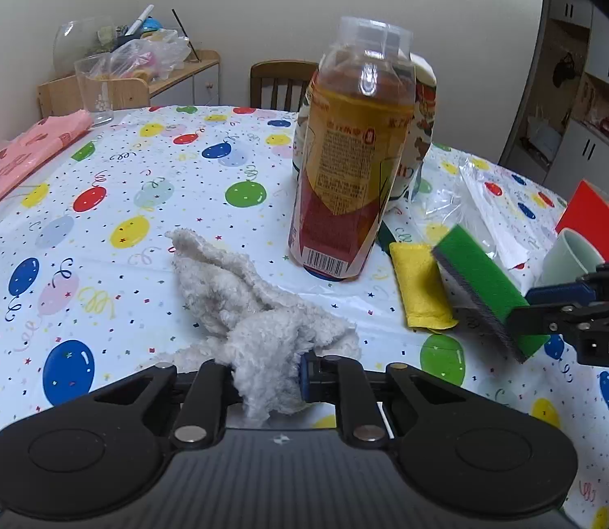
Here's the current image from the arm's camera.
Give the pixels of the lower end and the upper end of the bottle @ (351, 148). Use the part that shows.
(322, 277) and (374, 20)
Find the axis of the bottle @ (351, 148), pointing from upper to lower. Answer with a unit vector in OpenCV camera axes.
x=-0.14, y=0.76, z=0.63
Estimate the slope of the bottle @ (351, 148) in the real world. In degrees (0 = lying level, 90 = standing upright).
84 deg
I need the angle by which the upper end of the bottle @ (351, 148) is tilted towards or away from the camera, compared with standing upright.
6 deg away from the camera
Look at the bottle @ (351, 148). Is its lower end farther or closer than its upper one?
farther
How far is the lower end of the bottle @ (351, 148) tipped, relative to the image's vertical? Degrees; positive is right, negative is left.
-11
